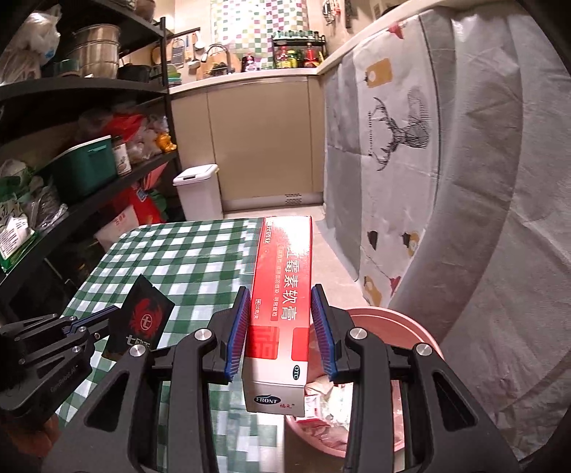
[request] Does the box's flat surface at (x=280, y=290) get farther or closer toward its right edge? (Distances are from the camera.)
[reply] Closer.
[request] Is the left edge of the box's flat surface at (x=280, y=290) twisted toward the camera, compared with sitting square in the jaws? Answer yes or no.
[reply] No.
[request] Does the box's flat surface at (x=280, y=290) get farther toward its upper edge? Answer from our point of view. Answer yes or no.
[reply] Yes.
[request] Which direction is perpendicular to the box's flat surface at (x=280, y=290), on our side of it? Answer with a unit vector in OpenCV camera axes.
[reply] (-0.14, -0.56, -0.82)
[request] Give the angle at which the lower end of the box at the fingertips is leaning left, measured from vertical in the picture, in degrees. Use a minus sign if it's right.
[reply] 3
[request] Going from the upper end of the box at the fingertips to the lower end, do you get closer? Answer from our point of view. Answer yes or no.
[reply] Yes.
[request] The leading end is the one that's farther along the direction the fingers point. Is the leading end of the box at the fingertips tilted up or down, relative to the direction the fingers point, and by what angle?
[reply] Up by 43°.
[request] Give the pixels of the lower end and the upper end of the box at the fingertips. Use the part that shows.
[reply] (x=273, y=415) and (x=284, y=215)
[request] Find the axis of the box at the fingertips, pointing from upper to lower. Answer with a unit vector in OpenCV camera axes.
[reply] (-0.04, 0.84, -0.54)
